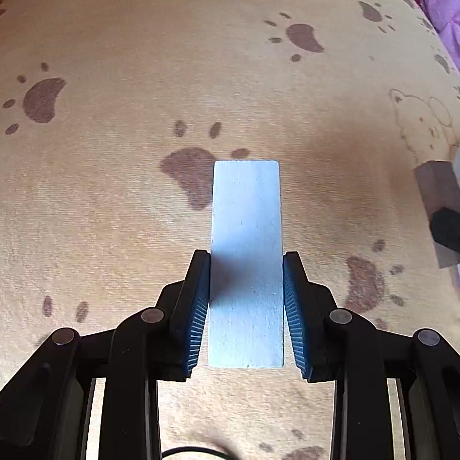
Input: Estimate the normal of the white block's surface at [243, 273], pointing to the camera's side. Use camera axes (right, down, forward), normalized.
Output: (-0.02, -0.22, -0.98)
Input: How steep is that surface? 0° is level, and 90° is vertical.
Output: 11°
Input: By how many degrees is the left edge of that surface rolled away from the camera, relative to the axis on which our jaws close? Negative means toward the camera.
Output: -1
